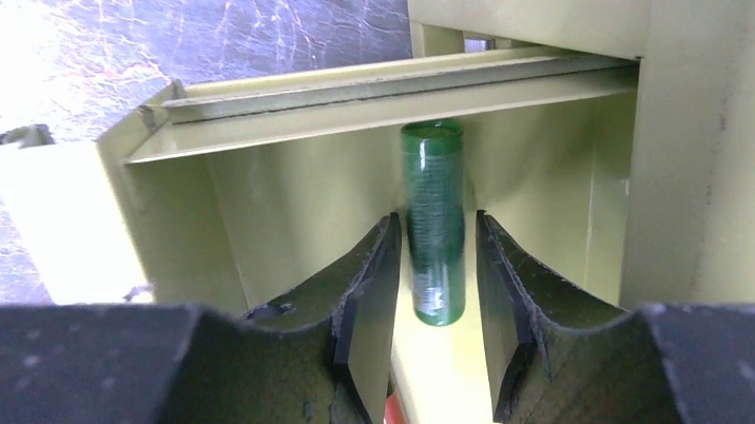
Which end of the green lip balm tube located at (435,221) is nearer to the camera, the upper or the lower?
Upper
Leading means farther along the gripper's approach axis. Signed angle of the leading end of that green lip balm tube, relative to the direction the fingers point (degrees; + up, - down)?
61
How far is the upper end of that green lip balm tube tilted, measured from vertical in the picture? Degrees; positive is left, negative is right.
2
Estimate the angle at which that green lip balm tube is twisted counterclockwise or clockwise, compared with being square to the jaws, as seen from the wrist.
2° counterclockwise
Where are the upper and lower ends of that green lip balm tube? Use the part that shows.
(431,120) and (439,325)
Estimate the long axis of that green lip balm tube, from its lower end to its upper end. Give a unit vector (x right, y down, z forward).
(-0.09, -0.89, -0.45)
